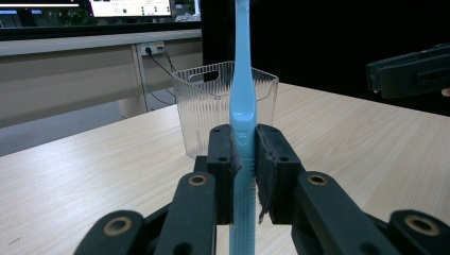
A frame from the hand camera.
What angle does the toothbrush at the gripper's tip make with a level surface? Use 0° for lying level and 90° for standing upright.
68 degrees.
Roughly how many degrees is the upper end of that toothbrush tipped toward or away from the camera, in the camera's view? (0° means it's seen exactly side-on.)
5 degrees toward.
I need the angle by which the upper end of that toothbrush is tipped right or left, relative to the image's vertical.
0 degrees.
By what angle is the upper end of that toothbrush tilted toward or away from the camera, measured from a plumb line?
22 degrees away.
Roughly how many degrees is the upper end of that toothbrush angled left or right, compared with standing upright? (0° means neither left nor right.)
1 degree left.
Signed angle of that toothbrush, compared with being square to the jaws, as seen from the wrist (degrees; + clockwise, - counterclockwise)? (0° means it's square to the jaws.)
-1
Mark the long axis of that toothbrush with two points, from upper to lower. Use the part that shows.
(242, 0) and (244, 254)
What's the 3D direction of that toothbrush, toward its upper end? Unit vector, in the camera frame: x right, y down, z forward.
x=-0.01, y=-1.00, z=-0.07
